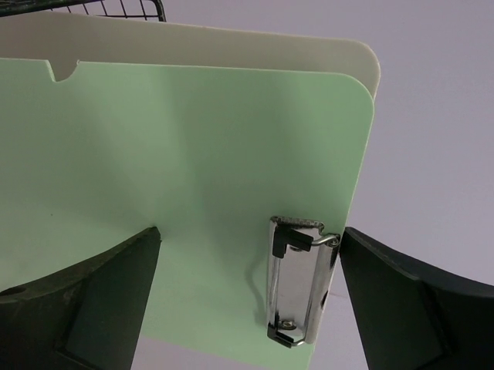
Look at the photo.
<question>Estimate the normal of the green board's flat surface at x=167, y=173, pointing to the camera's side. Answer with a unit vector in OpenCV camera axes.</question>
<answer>x=-0.20, y=0.45, z=-0.87</answer>
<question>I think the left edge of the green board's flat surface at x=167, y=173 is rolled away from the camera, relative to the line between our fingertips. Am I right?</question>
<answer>yes</answer>
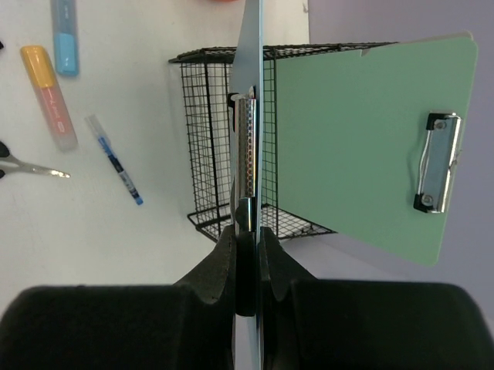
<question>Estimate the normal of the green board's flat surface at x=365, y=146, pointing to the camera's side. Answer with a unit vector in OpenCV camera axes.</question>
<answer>x=-0.75, y=0.22, z=-0.62</answer>
